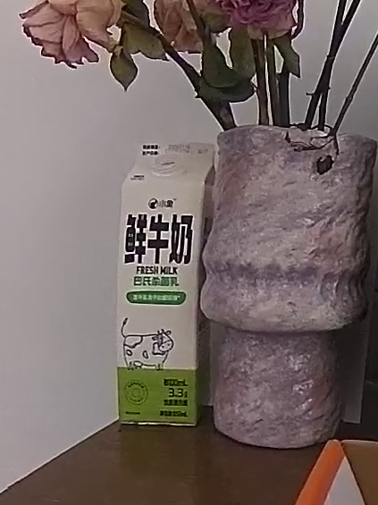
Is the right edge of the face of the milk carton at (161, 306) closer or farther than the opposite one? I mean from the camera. closer
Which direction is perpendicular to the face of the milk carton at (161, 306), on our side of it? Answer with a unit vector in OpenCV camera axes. (-0.22, 0.04, -0.97)
